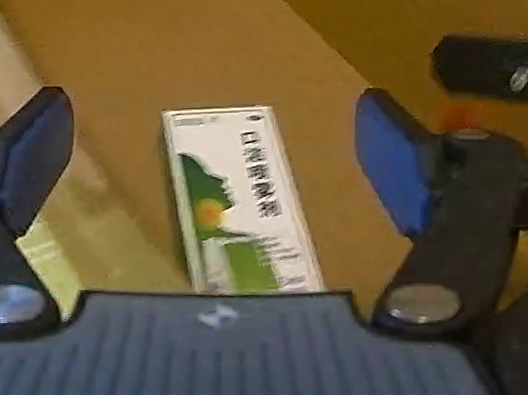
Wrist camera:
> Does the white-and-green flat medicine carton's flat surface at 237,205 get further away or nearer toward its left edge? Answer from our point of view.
Nearer
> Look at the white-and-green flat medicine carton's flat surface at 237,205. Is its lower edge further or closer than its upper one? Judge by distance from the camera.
Closer
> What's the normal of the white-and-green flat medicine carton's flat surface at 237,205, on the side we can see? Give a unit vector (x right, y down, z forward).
x=0.21, y=-0.51, z=-0.83
